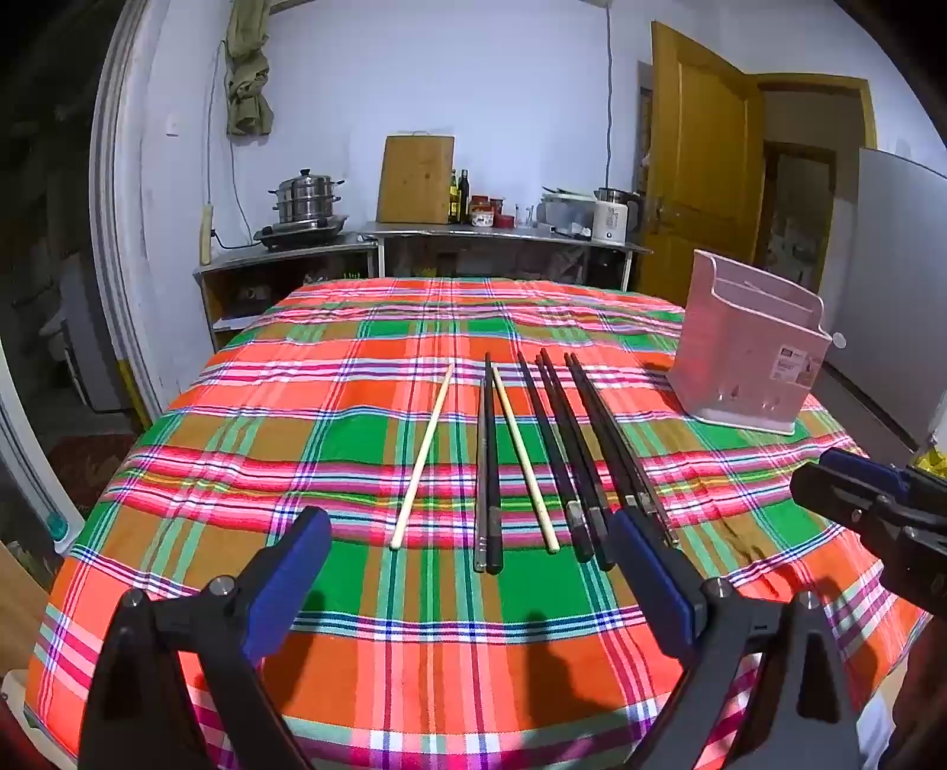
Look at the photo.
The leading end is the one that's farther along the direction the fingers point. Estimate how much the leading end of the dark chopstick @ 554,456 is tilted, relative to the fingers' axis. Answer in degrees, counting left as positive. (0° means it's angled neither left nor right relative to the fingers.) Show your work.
Ends: upper 518,352; lower 586,561
Axis, lower to upper (right, down, forward): [-0.05, -0.51, 0.86]
Fingers: [-0.03, -0.21, 0.98]
Result: 2
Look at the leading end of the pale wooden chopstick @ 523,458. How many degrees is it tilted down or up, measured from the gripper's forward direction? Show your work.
Ends: upper 491,363; lower 554,553
Axis, lower to upper (right, down, forward): [-0.12, -0.52, 0.84]
Fingers: [-0.03, -0.21, 0.98]
Result: up by 20 degrees
